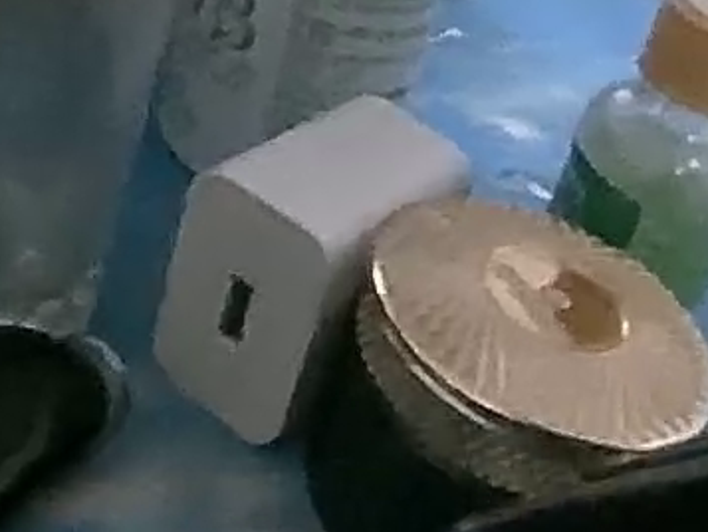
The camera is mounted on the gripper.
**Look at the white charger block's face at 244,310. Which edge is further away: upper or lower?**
Lower.

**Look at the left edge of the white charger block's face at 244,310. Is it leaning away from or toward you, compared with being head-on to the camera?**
Away.

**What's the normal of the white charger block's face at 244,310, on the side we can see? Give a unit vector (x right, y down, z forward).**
(-0.49, 0.36, -0.80)

